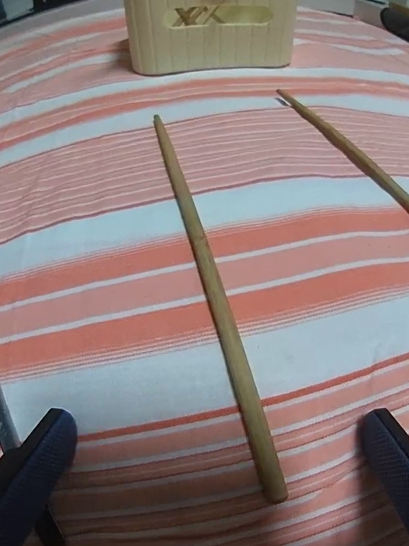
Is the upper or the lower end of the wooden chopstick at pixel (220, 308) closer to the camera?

Lower

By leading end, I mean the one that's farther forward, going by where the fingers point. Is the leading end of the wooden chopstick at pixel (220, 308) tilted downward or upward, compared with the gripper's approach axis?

Up

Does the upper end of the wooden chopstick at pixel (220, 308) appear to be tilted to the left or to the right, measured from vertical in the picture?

Left

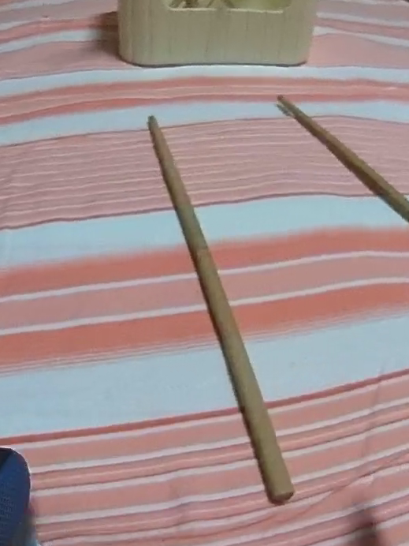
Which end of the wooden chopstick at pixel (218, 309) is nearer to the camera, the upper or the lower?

Lower

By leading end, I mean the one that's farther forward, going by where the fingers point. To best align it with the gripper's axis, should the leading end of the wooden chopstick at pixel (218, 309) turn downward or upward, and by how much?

Turn it down by 35°

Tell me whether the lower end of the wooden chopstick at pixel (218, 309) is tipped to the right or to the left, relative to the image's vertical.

Right

